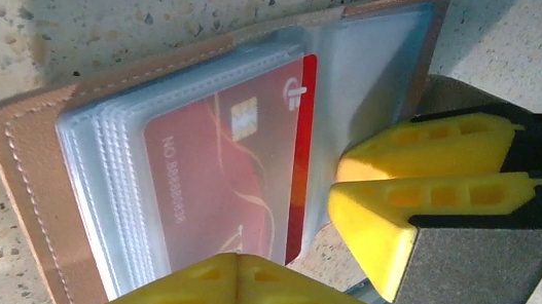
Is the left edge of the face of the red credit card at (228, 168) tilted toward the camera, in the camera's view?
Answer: yes
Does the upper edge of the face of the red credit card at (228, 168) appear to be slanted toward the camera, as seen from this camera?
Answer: yes
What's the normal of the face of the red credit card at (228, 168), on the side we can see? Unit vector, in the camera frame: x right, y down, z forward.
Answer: [0.75, 0.38, -0.55]
